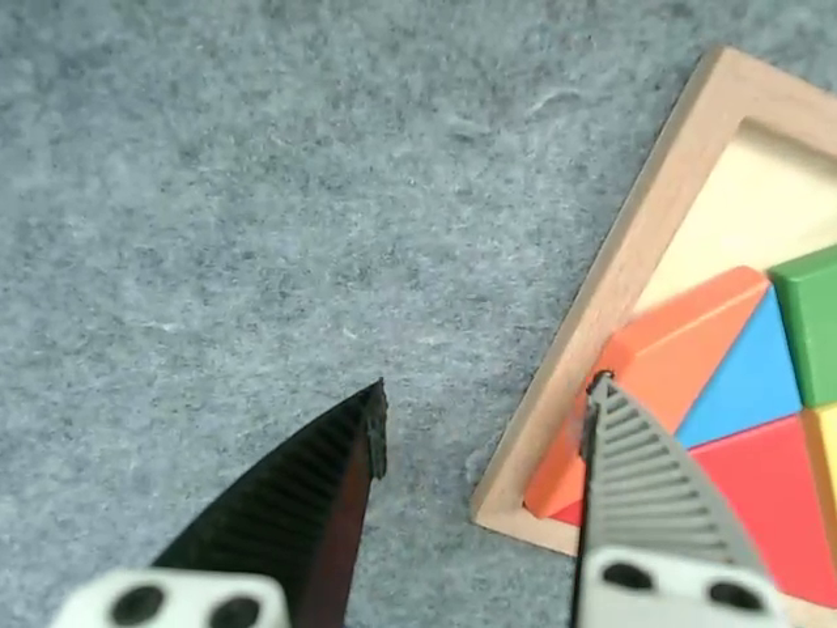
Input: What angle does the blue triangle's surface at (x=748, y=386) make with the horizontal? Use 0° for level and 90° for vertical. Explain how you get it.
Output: Normal (right, down, forward): x=-0.06, y=0.33, z=-0.94
Up: x=-0.01, y=0.37, z=-0.93
Result: 4 deg
